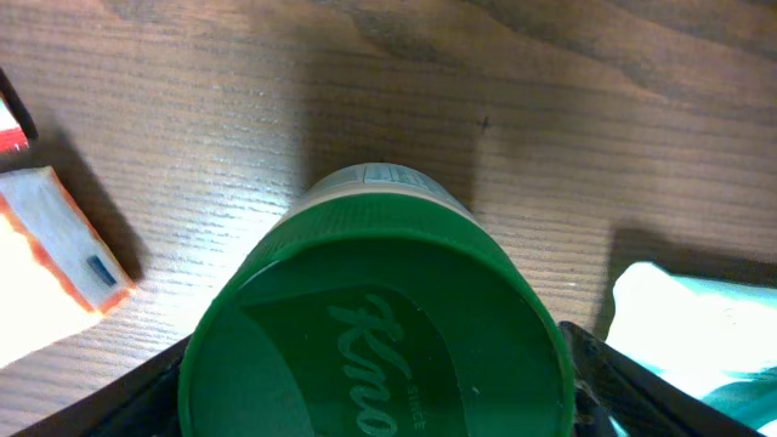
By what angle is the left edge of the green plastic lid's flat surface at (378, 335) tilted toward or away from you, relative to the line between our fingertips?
toward me by 1°
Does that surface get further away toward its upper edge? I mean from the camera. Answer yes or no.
no
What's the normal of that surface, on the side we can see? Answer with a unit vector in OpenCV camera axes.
(0.02, 0.25, -0.97)
